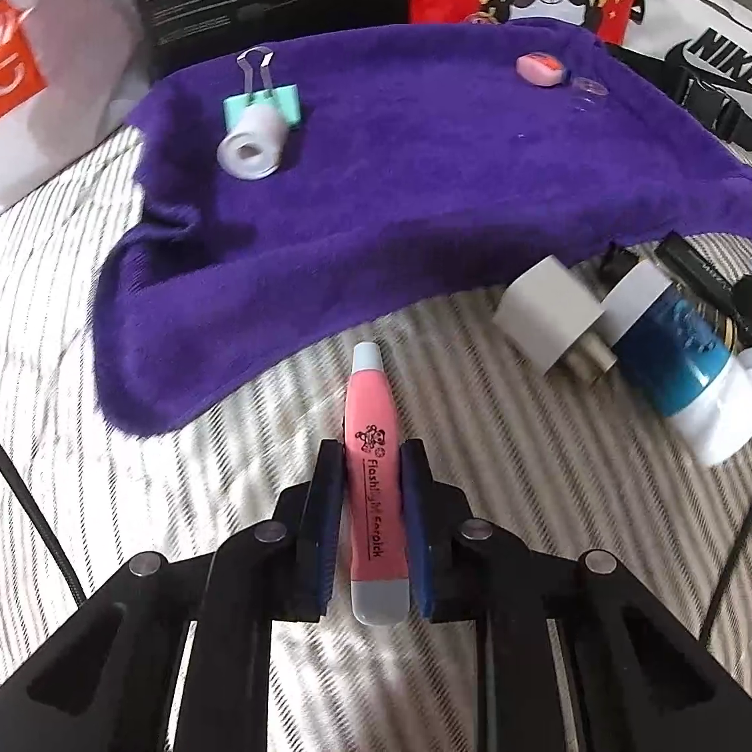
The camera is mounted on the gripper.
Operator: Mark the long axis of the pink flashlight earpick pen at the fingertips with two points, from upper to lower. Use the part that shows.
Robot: 366,341 and 383,626
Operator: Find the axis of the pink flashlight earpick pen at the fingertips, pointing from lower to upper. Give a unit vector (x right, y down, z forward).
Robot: [-0.06, -0.86, 0.50]
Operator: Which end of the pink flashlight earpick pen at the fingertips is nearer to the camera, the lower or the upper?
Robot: lower
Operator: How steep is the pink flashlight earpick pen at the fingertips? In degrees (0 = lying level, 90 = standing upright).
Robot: 6 degrees
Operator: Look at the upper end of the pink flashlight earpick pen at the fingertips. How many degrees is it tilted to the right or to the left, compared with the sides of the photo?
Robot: 3 degrees left
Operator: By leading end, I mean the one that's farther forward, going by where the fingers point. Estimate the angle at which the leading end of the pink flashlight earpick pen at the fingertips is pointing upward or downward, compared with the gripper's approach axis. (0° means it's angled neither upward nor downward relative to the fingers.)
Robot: 41 degrees up
